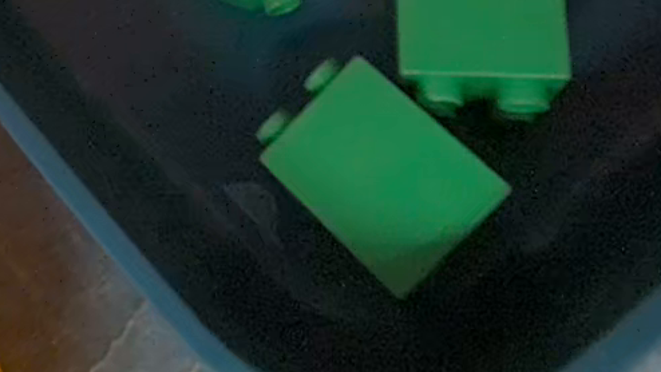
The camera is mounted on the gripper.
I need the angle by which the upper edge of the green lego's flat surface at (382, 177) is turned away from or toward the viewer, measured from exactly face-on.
7° away from the viewer
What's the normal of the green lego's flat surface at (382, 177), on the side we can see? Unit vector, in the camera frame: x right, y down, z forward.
(-0.03, -0.11, -0.99)
